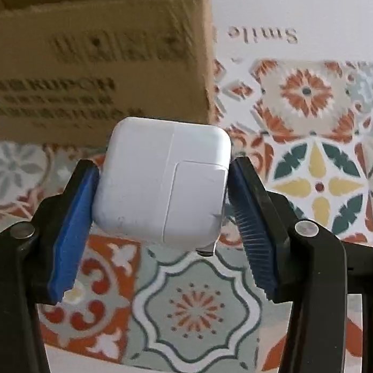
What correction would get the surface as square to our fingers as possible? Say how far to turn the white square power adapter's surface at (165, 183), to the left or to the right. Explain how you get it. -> Normal (right, down, forward): [-0.03, -0.17, -0.98]
Fingers: [-0.07, -0.54, 0.84]
Result: turn it to the right by 8 deg
